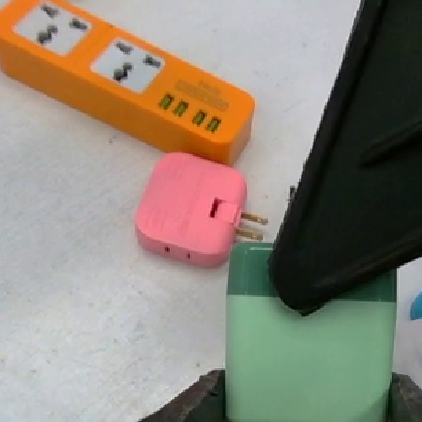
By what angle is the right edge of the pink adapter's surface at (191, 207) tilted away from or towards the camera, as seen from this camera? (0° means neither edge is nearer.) 4 degrees away from the camera
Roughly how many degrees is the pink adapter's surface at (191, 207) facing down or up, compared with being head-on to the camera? 34 degrees up
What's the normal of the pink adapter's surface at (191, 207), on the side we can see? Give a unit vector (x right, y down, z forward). [0.09, -0.55, -0.83]
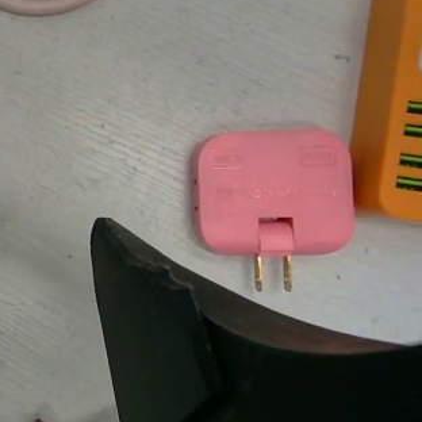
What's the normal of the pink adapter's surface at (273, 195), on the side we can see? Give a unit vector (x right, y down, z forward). [0.20, 0.03, -0.98]
